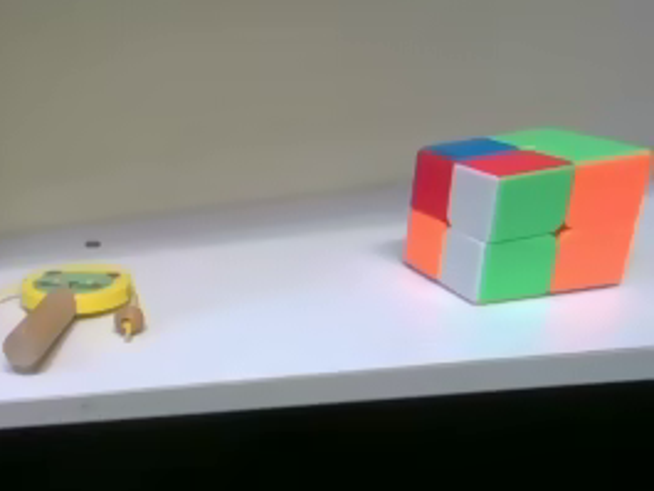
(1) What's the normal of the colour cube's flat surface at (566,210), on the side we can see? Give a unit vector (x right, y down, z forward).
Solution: [0.35, 0.38, -0.86]
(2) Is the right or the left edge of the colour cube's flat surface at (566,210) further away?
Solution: right
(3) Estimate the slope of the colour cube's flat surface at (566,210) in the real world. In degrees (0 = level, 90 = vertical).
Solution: 88°
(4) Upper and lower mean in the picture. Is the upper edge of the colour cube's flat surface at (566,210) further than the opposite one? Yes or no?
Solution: no
